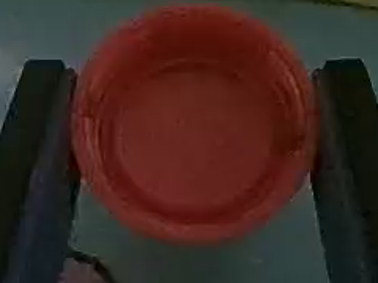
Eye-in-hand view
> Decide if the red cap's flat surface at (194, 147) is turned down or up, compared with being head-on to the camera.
Up
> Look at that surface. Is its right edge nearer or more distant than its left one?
Nearer
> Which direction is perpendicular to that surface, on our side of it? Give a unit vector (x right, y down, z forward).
x=-0.15, y=-0.17, z=-0.97
